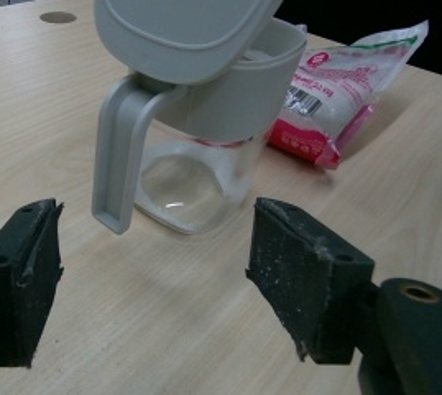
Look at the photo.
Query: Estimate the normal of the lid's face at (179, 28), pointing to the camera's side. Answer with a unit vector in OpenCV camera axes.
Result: [-0.41, 0.40, -0.82]
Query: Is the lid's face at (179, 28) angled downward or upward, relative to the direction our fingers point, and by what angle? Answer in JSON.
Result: {"direction": "down", "degrees": 13}
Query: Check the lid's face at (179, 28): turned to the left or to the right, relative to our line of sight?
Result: Left.
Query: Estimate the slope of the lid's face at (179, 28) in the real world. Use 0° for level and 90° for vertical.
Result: 82 deg.
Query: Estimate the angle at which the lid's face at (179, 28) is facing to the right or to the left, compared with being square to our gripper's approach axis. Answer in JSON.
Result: {"direction": "left", "degrees": 38}
